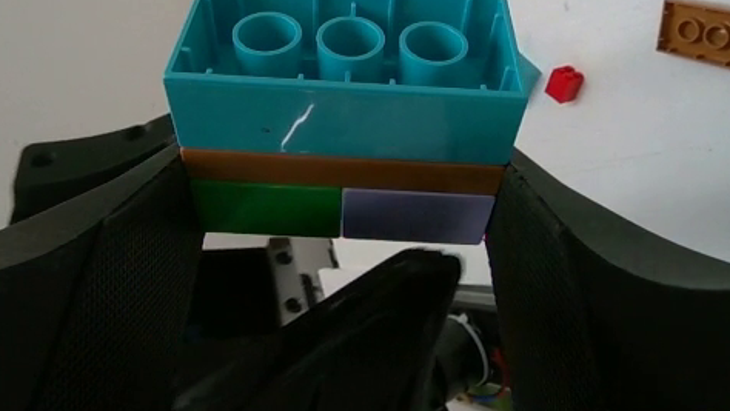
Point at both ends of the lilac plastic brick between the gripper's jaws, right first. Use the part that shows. (493, 224) and (341, 211)
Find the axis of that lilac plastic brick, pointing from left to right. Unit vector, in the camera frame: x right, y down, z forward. [0.99, 0.09, 0.07]
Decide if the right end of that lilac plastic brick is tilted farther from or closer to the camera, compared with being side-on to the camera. Farther.
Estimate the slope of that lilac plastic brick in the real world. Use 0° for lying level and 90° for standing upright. 56 deg.
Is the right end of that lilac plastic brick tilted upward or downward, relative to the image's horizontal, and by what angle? 5 deg down.
